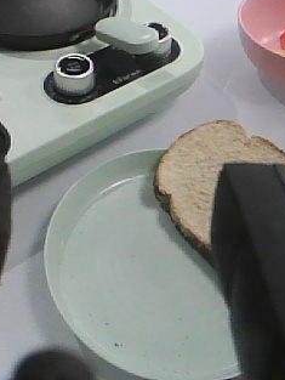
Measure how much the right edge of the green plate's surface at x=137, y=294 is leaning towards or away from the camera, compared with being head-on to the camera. Away from the camera by 5 degrees.
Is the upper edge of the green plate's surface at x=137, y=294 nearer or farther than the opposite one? Farther.
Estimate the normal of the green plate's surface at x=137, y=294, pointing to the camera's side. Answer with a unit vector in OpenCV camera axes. x=0.07, y=-0.64, z=-0.76
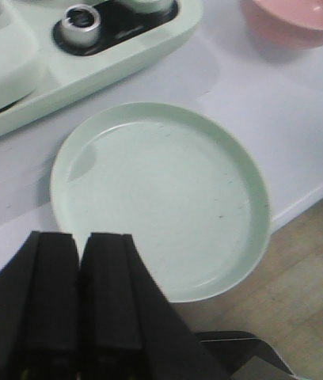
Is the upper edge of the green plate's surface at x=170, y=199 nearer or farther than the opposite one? Farther.
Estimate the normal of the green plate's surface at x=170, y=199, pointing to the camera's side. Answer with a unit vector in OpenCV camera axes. x=0.23, y=-0.41, z=-0.88
